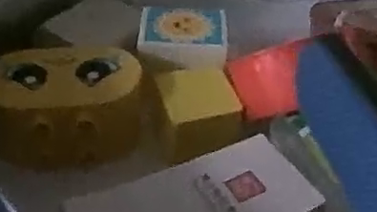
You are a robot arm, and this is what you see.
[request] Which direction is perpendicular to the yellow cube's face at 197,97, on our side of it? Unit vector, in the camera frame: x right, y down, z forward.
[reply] x=0.05, y=-0.68, z=-0.73
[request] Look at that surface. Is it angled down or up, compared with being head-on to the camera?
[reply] up
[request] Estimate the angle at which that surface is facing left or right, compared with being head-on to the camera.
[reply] 5 deg right
